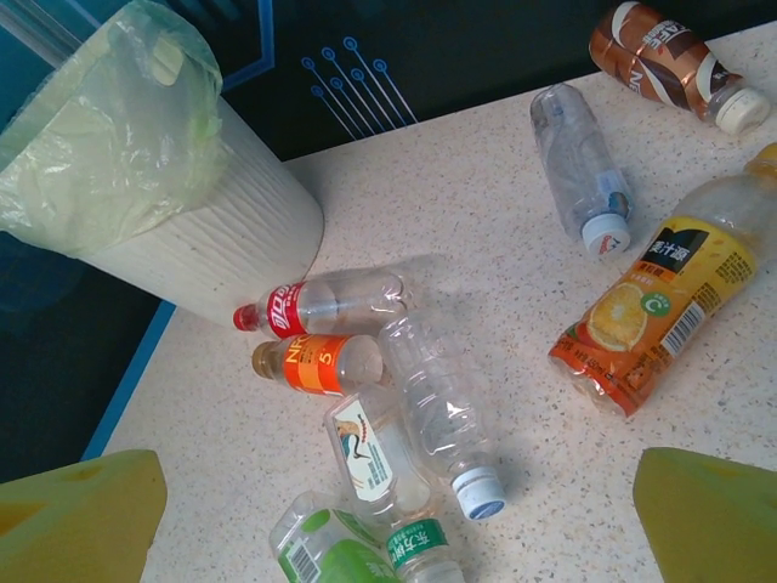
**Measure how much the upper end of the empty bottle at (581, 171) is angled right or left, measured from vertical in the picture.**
20° left

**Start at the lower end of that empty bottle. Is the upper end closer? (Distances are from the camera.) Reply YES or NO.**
NO

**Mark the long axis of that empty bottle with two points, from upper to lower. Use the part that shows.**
(550, 86) and (611, 254)

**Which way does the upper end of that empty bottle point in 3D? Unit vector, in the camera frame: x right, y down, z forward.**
[-0.06, -0.86, 0.51]

